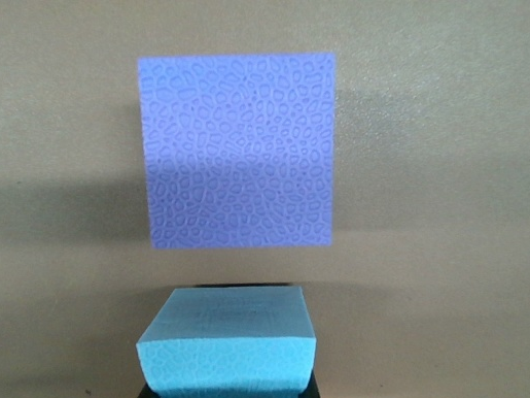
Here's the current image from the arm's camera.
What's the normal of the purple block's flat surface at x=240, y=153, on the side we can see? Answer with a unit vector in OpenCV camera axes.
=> x=0.02, y=0.08, z=-1.00
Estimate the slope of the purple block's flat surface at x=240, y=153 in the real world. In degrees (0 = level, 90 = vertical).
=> 2°
